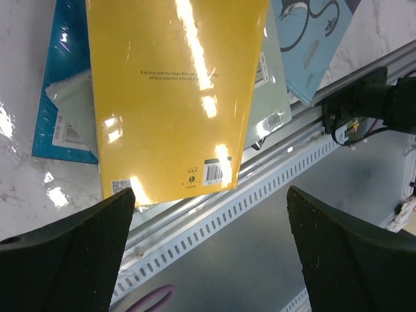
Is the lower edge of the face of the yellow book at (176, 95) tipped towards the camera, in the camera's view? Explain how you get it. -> Normal (right, down, forward): (0.42, 0.42, -0.81)
Result: No
